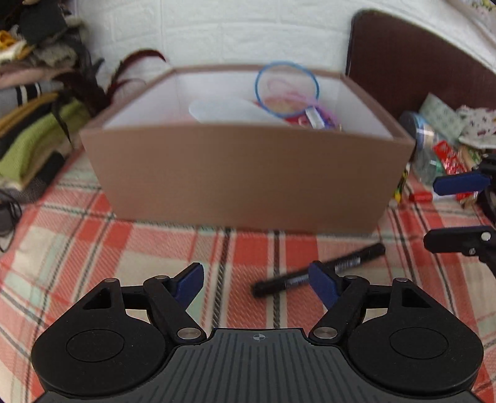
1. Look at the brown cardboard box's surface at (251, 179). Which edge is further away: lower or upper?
The lower edge
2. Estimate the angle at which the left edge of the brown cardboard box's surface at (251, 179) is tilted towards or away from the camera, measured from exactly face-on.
6 degrees away from the camera
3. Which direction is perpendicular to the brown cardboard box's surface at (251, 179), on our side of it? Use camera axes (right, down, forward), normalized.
x=-0.10, y=0.70, z=-0.70
